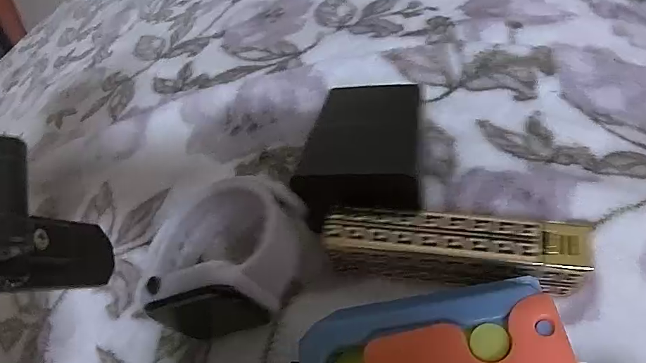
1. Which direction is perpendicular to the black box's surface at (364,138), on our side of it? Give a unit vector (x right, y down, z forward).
x=-0.23, y=-0.70, z=-0.68
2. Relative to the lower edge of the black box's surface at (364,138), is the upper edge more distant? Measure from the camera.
Yes
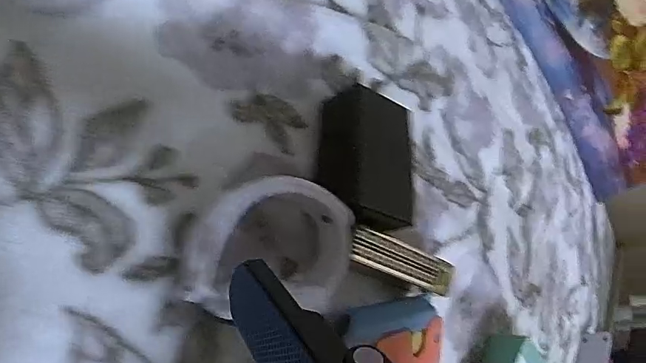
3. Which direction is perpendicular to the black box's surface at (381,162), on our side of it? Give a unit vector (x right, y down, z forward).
x=0.64, y=-0.22, z=-0.74
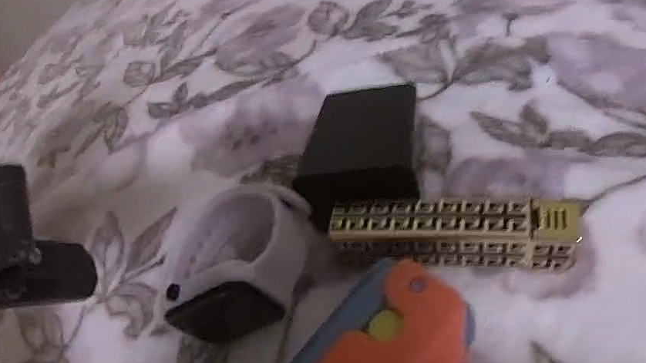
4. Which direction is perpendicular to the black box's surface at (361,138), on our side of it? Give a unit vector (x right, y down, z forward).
x=-0.30, y=-0.70, z=-0.64
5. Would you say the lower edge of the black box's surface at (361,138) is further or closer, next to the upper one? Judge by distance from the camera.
Closer
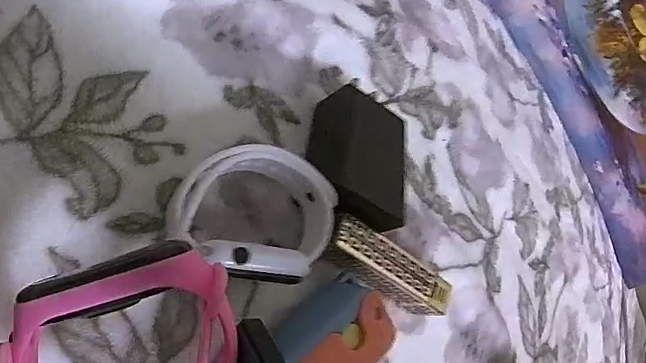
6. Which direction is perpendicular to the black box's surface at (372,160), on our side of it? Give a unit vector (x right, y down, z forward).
x=0.63, y=-0.30, z=-0.72
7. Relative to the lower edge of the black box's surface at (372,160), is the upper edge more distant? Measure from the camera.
Yes
